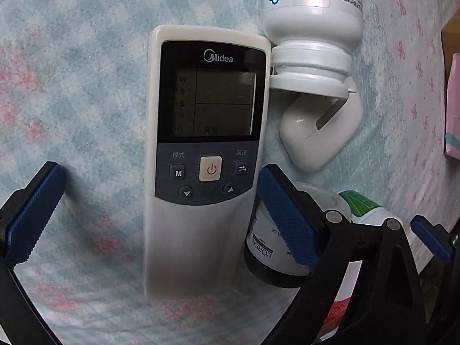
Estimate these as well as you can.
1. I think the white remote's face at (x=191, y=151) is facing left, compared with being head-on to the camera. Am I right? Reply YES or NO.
NO
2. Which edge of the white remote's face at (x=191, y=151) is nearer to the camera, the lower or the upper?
the upper edge
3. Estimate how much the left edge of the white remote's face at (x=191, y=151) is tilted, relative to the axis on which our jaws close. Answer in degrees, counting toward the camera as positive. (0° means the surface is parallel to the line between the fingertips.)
7
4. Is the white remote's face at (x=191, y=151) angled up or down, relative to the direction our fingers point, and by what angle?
up by 10°
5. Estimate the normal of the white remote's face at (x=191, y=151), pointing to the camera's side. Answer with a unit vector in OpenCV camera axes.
(0.38, 0.38, -0.84)
